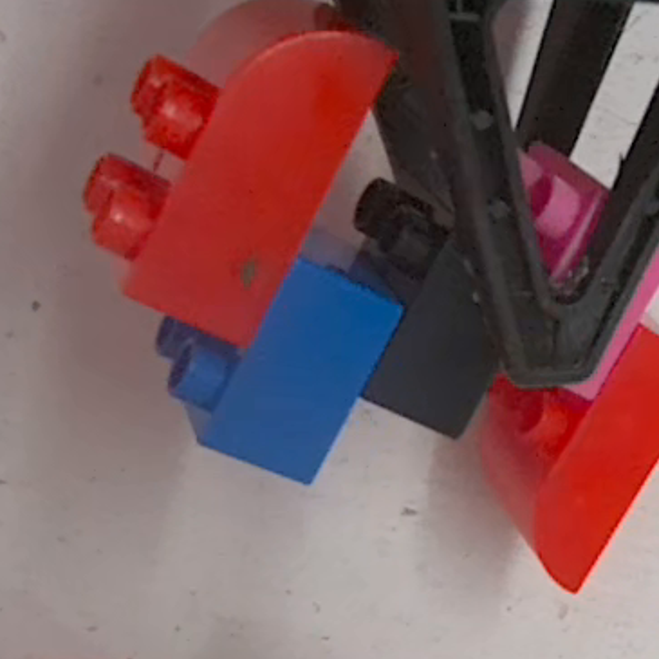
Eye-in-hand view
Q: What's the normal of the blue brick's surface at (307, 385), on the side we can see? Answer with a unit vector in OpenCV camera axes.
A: [0.10, 0.44, -0.89]
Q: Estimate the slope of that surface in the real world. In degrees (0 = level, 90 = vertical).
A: 37°
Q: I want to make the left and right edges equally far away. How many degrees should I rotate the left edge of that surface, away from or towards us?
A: turn it 6° away from us
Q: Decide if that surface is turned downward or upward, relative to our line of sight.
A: down
